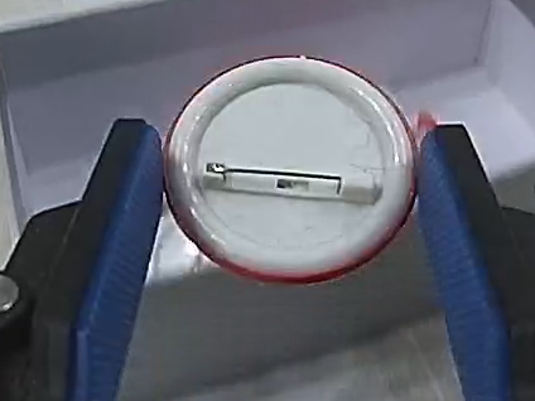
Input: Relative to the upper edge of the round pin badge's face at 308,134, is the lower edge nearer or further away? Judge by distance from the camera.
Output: Nearer.
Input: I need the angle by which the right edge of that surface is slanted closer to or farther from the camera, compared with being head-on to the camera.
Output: 0 degrees.
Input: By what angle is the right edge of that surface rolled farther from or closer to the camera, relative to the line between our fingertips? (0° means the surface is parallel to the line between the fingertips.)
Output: 2 degrees closer.
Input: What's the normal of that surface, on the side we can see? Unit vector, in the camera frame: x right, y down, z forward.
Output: [-0.04, -0.40, -0.92]
